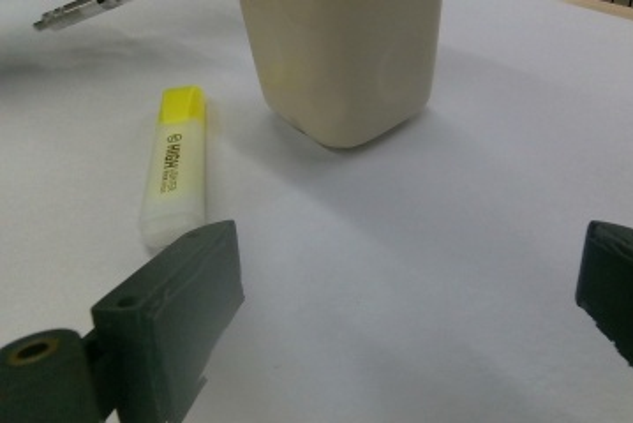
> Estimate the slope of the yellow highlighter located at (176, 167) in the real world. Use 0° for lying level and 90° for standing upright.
0°
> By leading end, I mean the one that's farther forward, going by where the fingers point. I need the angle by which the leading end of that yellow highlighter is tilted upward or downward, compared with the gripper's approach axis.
29° upward
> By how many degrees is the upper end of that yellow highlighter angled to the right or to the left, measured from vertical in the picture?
7° to the right
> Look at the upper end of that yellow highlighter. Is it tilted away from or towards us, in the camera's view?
away from us
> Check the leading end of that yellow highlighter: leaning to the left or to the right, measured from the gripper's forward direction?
to the left
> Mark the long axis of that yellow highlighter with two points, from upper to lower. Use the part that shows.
(187, 84) and (166, 248)
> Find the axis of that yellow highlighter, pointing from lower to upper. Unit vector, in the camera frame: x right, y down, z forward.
(-0.16, -0.70, 0.69)
